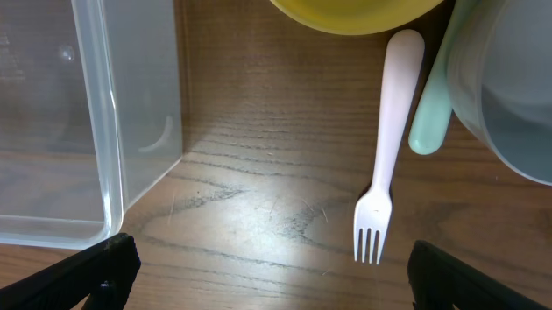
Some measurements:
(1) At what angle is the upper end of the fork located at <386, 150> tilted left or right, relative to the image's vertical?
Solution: Right by 11°
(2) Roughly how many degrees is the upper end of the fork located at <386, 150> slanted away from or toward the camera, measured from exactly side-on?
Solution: Toward the camera by 18°
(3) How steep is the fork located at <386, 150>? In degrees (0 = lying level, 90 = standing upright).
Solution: 2°
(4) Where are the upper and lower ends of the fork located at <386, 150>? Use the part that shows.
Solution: <409, 30> and <364, 263>
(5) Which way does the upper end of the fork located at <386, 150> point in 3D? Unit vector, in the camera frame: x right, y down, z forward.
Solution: x=0.05, y=-0.95, z=-0.32
